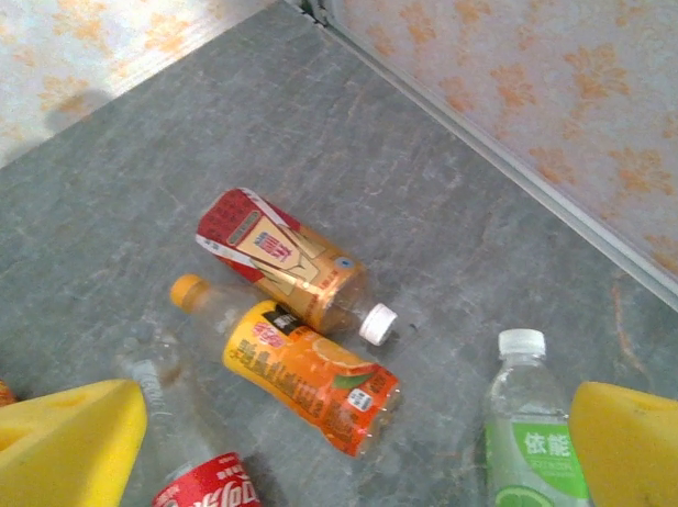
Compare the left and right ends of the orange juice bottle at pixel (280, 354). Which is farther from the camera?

Left

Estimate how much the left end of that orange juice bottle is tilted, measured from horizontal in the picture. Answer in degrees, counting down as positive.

-36

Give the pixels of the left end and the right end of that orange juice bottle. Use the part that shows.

(177, 280) and (384, 428)

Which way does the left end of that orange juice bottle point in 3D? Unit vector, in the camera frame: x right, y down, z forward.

x=-0.80, y=-0.44, z=0.41

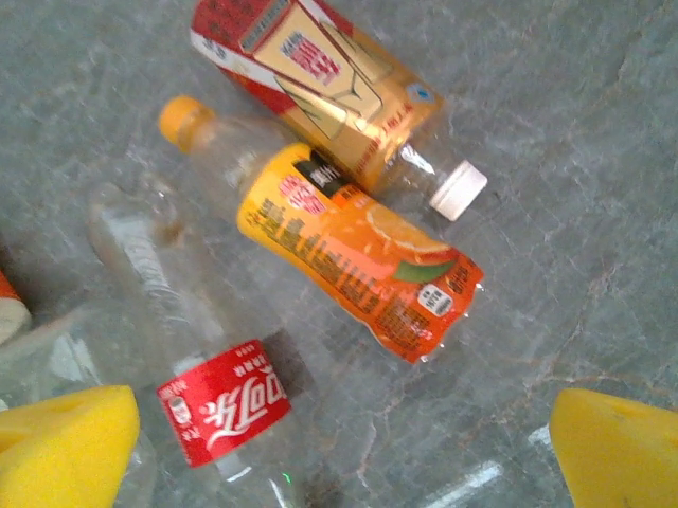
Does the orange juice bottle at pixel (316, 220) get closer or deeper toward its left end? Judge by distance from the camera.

Deeper

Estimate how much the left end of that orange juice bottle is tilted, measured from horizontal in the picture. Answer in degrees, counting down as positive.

-38

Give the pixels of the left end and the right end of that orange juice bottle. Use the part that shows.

(167, 103) and (454, 328)

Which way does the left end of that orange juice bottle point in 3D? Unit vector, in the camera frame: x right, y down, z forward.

x=-0.76, y=-0.61, z=0.22

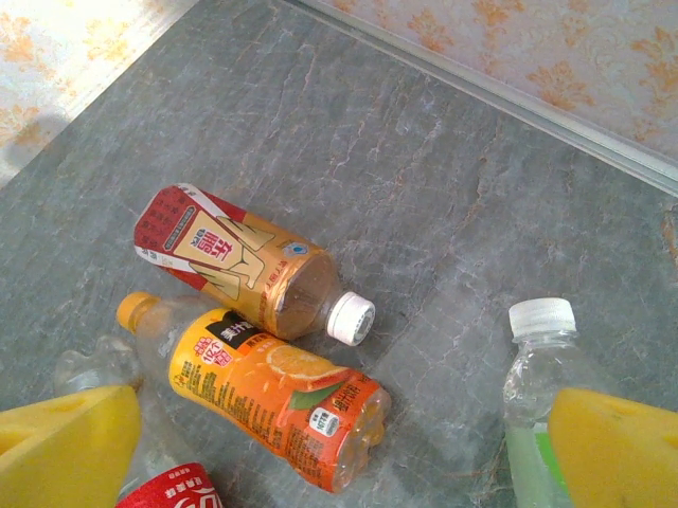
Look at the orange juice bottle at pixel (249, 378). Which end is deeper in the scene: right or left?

Left

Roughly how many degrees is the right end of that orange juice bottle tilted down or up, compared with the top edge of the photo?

30° down

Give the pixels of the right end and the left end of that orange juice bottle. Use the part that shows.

(375, 451) and (120, 303)

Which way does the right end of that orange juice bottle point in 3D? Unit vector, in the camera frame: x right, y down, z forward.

x=0.84, y=0.29, z=-0.47

